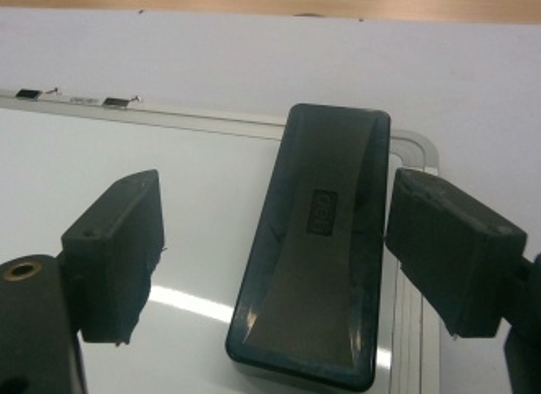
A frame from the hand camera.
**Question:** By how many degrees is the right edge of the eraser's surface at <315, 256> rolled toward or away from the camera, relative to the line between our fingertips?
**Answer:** 7° toward the camera

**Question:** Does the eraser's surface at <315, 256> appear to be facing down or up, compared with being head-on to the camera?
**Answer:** up

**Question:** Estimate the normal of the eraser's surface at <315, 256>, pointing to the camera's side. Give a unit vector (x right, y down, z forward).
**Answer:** [-0.06, -0.55, -0.84]

